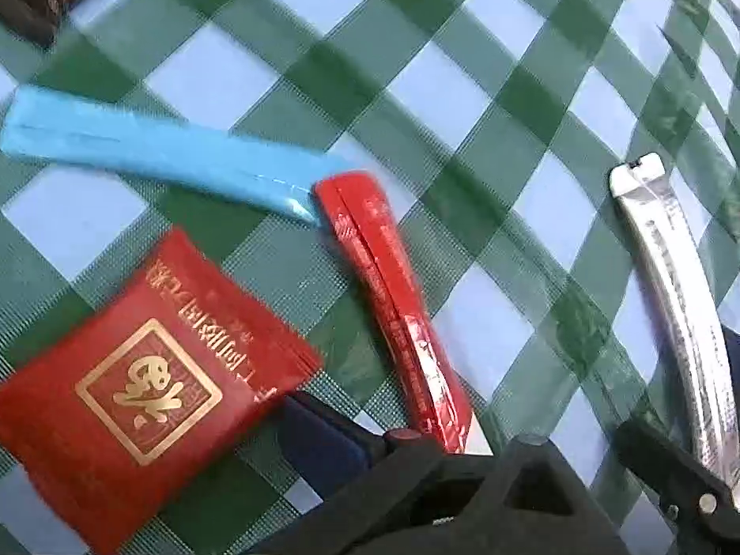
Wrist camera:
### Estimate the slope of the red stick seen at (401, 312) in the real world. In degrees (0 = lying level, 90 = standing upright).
1°.

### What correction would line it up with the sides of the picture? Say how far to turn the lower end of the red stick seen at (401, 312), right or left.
Turn it left by 22°.

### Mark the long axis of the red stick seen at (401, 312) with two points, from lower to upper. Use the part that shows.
(452, 456) and (339, 171)

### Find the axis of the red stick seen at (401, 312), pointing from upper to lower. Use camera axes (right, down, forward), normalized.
(0.40, 0.91, -0.08)

